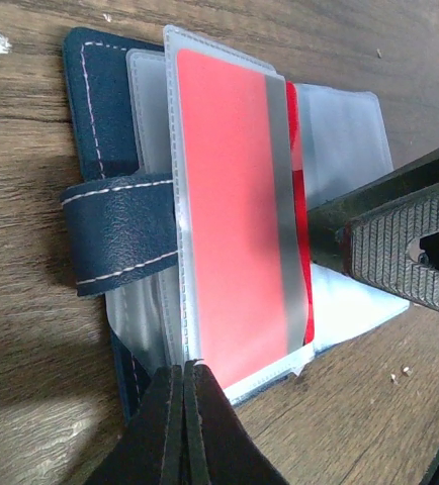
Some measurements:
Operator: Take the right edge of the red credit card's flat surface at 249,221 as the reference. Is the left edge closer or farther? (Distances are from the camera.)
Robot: closer
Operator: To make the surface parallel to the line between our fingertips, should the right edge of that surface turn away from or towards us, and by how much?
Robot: turn it 41 deg towards us
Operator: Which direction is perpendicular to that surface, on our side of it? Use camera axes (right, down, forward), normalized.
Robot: (0.72, -0.02, -0.69)
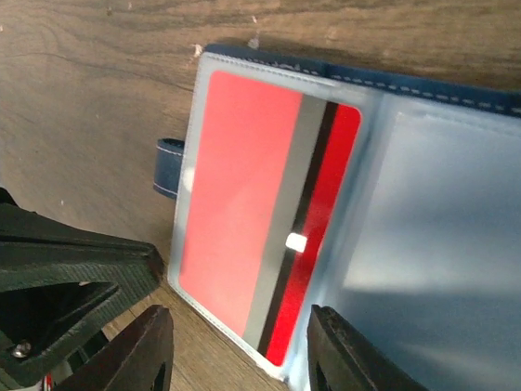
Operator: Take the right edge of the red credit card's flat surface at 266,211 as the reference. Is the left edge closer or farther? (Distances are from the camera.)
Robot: farther
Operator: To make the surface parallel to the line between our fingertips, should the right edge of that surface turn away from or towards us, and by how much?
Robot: turn it 43 deg away from us
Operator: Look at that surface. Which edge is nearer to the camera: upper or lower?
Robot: upper
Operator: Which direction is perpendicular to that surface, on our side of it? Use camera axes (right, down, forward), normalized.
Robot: (-0.64, 0.15, -0.75)
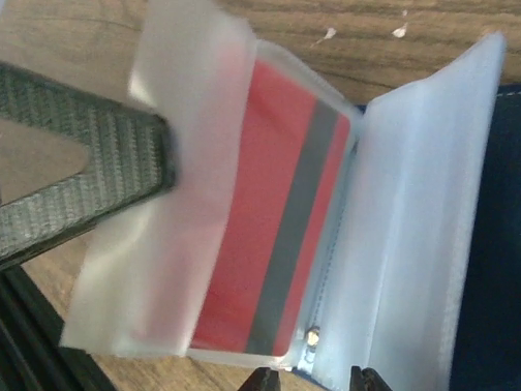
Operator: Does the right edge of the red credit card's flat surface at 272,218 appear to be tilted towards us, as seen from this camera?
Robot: no
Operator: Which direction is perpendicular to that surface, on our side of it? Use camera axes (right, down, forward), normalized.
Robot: (0.61, 0.12, -0.78)
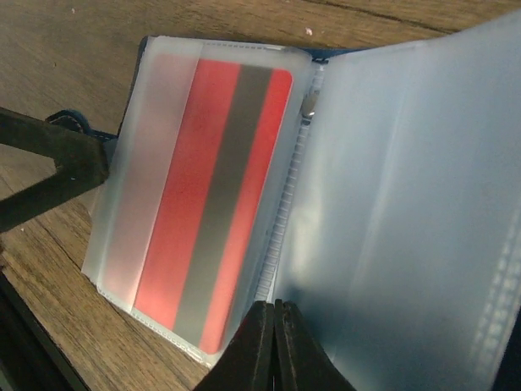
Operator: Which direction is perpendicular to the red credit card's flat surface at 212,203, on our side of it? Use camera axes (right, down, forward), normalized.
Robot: (-0.47, -0.03, -0.88)
